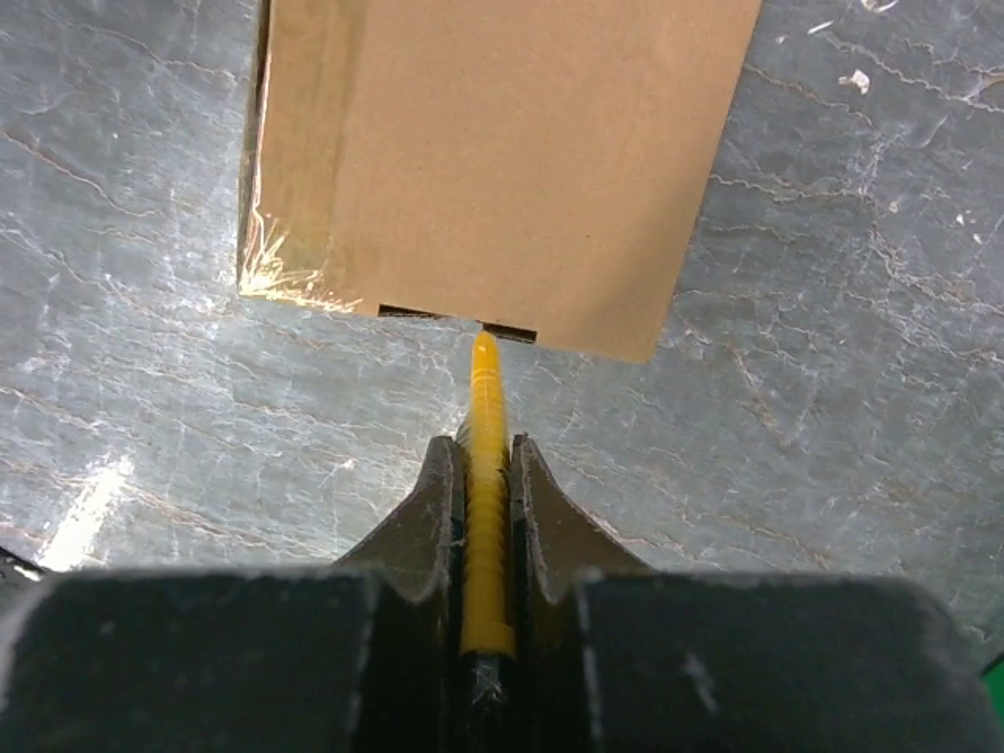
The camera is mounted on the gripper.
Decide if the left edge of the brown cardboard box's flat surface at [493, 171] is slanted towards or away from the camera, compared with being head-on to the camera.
towards the camera
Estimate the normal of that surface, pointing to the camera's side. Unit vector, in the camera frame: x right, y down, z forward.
x=0.24, y=0.28, z=-0.93
